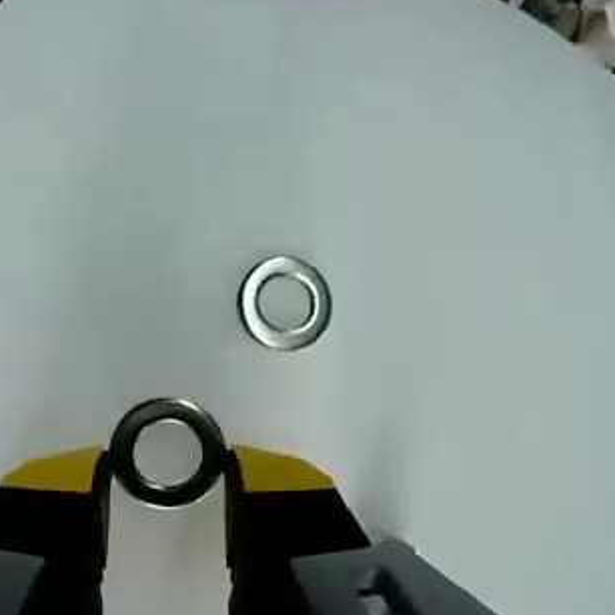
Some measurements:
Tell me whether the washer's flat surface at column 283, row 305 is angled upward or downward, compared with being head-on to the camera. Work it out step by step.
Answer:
Normal (right, down, forward): (0.30, -0.21, -0.93)
Result: upward
